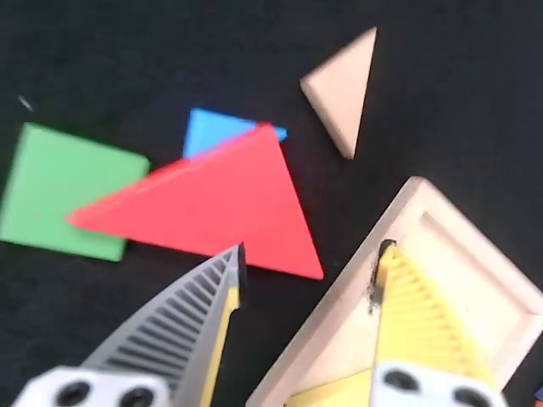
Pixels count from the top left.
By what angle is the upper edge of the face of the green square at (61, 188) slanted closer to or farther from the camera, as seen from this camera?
7° closer

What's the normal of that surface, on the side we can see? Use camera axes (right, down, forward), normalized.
(0.34, 0.15, -0.93)

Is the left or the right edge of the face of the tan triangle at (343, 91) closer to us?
left

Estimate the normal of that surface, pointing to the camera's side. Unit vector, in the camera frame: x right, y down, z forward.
(0.35, 0.06, -0.93)

